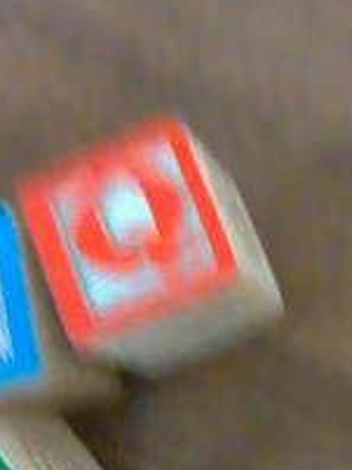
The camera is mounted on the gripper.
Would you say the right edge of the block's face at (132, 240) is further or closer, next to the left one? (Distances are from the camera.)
closer

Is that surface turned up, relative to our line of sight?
yes

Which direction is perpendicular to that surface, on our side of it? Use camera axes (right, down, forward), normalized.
x=-0.35, y=-0.26, z=-0.90

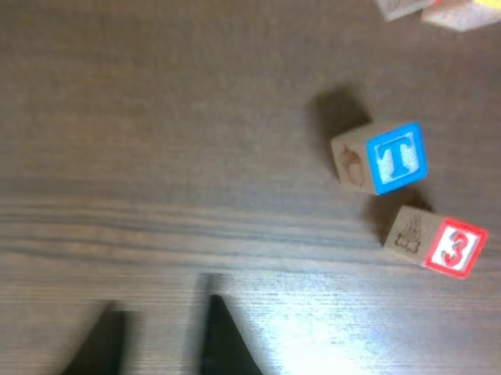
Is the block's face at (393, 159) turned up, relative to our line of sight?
no

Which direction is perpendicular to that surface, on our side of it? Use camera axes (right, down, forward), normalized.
x=0.35, y=0.18, z=-0.92

